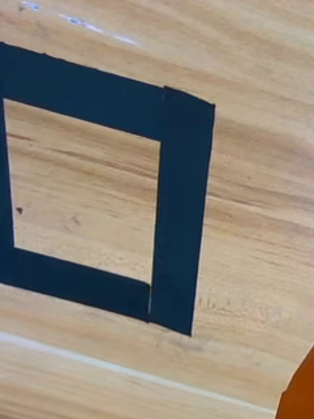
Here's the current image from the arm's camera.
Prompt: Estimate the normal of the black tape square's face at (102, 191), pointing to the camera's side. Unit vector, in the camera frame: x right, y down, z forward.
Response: (-0.51, 0.27, -0.82)

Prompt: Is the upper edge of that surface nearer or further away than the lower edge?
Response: nearer

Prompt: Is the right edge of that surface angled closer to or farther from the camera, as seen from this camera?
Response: closer

